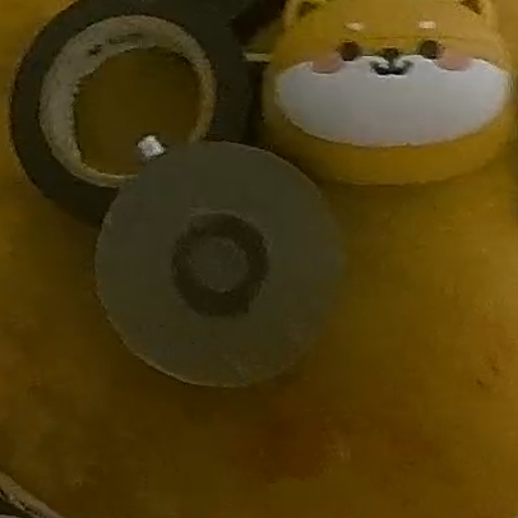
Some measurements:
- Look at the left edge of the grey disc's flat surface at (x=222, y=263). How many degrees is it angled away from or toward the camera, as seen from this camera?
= 1° toward the camera.
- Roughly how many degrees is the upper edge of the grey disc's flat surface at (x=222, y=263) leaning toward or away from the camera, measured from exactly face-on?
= 1° toward the camera.
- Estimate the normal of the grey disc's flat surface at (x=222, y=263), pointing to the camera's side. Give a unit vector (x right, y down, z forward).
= x=0.05, y=0.01, z=-1.00
